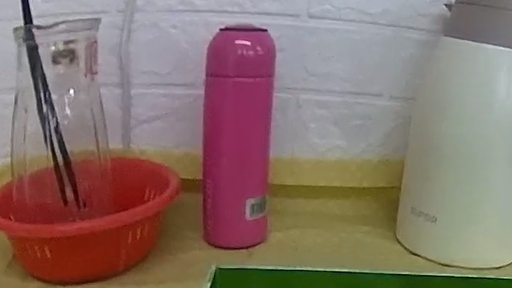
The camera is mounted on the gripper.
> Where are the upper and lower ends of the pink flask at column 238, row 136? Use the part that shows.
column 244, row 25 and column 239, row 248
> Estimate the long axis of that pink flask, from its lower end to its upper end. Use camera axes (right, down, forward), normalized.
(0.01, -0.98, -0.19)
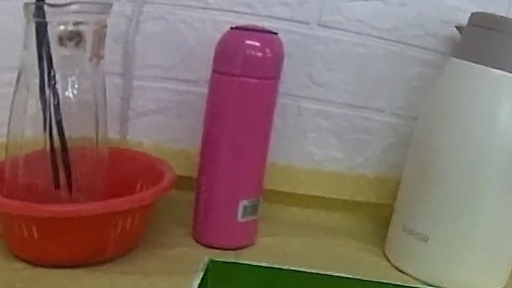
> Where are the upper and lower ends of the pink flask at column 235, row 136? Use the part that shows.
column 257, row 26 and column 219, row 248
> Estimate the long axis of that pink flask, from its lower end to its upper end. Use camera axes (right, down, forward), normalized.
(0.15, -0.97, -0.16)
